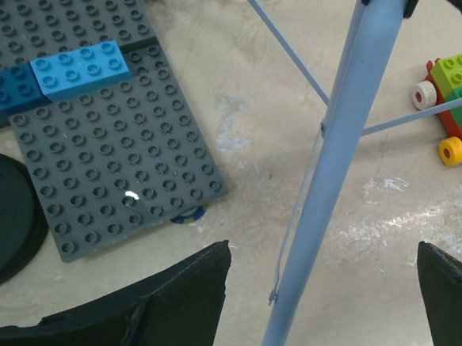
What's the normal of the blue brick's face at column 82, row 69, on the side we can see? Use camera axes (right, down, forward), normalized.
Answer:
x=-0.10, y=-0.31, z=-0.95
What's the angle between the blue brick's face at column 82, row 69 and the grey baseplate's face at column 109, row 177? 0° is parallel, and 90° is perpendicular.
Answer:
2 degrees
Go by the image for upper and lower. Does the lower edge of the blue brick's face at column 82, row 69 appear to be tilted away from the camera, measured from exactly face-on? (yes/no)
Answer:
no
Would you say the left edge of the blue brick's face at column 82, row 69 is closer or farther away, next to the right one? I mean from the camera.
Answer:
farther away
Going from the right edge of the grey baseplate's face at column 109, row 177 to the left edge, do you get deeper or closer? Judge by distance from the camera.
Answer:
deeper
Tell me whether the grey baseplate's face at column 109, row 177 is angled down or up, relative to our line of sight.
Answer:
up
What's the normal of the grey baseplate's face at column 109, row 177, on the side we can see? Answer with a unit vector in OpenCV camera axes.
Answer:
x=-0.13, y=-0.32, z=-0.94
